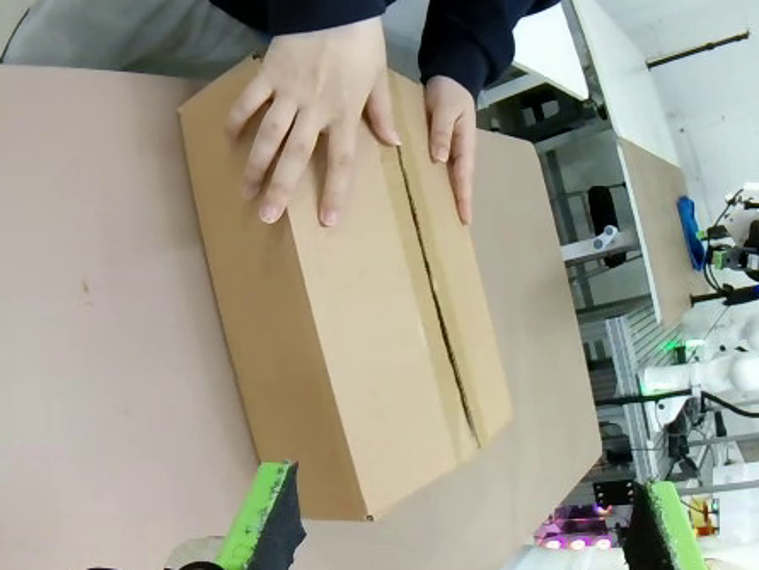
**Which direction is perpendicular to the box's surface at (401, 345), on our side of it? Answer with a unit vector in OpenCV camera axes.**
[0.76, -0.22, -0.61]

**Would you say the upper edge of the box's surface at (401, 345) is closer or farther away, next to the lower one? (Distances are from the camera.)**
farther away

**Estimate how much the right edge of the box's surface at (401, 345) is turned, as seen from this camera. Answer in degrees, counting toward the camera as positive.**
-52

